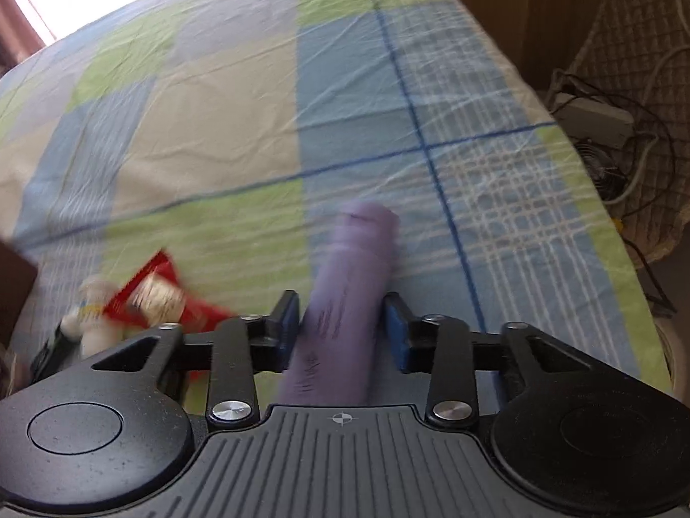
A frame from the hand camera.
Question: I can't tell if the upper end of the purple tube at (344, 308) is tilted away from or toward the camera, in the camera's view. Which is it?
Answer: Away

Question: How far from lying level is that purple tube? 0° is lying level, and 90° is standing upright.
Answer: 3 degrees

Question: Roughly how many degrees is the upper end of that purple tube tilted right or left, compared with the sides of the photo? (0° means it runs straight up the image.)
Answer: 14 degrees right

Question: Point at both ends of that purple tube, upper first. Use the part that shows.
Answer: (371, 201) and (316, 414)

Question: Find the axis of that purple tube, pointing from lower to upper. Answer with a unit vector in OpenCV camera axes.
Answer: x=0.24, y=-0.89, z=0.40

